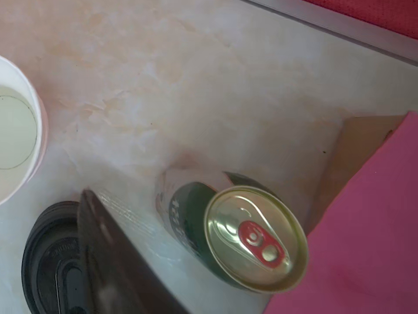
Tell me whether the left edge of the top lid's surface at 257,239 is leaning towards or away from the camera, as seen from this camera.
towards
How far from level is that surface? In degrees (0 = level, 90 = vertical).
2°
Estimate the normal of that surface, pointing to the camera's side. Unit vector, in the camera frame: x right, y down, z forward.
x=0.32, y=0.01, z=-0.95
